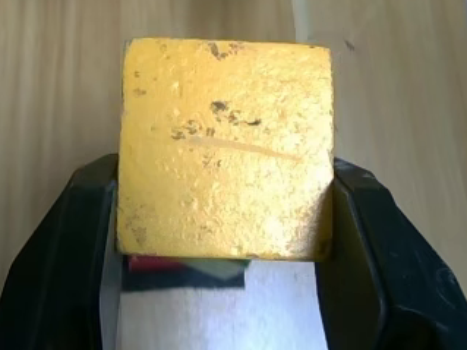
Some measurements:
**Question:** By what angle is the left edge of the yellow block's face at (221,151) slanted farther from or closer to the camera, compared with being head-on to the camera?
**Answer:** Closer to the camera by 6°.

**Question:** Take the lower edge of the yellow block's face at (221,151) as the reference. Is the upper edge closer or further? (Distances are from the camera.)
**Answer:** Further.

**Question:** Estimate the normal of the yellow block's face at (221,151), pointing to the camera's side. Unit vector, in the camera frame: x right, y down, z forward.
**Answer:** [0.12, -0.12, -0.99]

